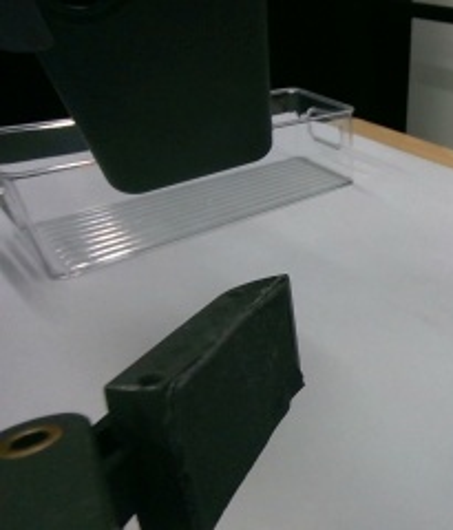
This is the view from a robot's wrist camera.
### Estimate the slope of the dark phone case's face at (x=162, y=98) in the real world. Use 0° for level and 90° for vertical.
70 degrees

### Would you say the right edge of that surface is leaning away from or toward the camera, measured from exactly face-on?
away

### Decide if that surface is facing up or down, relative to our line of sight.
down

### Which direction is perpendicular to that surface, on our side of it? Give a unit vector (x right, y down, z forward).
x=0.40, y=0.68, z=-0.61

